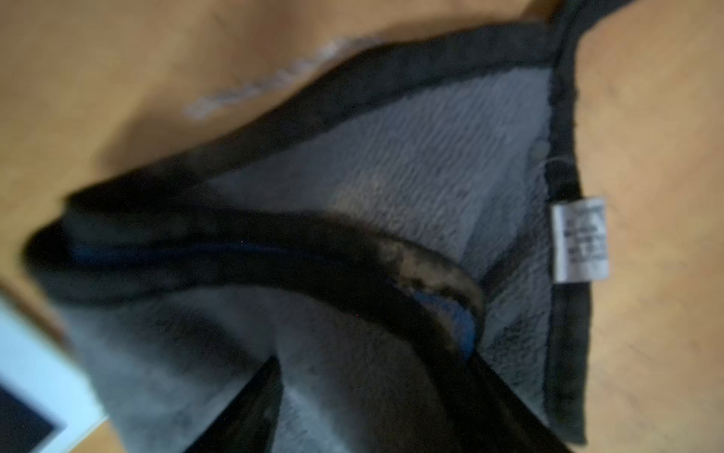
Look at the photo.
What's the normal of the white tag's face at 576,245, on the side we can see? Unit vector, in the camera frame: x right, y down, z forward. [-0.21, 0.15, -0.97]
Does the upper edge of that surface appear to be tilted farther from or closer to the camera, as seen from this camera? closer
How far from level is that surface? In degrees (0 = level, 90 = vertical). 10 degrees
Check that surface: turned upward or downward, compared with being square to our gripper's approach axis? up
